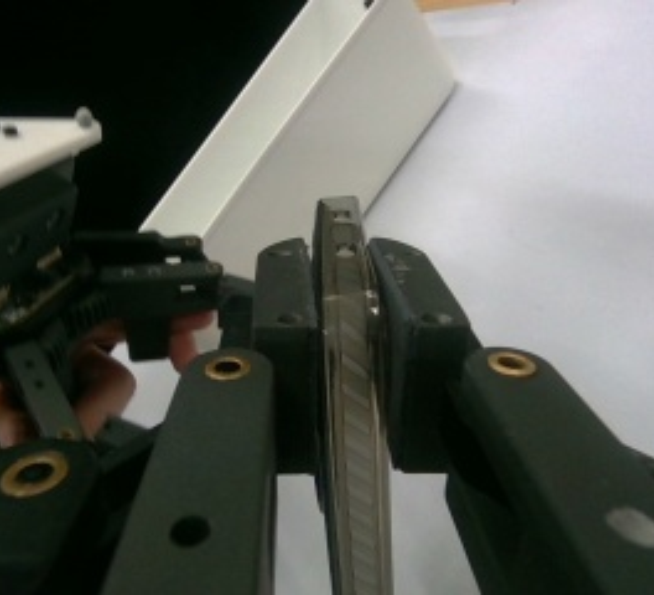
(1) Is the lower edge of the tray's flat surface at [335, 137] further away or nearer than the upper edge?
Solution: Further away
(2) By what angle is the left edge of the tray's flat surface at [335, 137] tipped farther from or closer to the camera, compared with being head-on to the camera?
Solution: Closer to the camera by 37 degrees
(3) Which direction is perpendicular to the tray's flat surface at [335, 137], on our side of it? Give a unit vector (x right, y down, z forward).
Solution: x=0.58, y=0.37, z=-0.72
